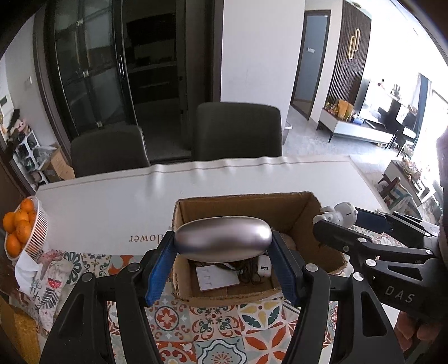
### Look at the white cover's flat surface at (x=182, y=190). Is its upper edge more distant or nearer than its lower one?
More distant.

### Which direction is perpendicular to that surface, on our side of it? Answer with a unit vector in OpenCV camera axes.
(0.04, -0.69, -0.72)

